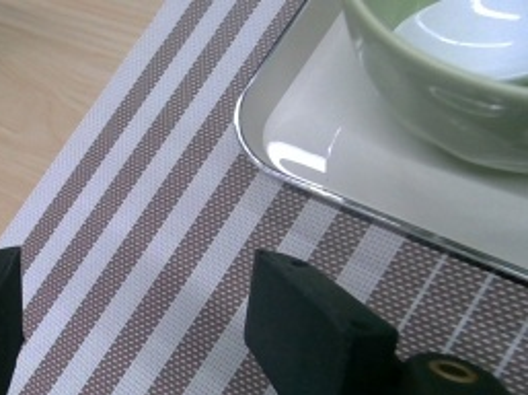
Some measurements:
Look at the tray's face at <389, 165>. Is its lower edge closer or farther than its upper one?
closer
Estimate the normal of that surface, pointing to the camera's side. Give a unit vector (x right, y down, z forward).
(-0.09, -0.44, -0.89)
